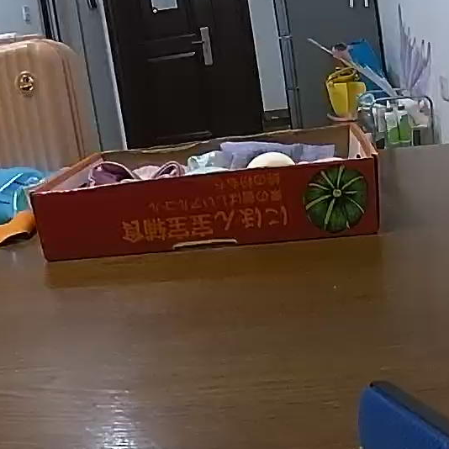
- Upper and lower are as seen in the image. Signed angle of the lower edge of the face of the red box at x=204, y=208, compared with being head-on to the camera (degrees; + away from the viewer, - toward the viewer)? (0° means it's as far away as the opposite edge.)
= 18
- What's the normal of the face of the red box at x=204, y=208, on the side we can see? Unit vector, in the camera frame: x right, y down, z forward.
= (-0.10, 0.32, -0.94)
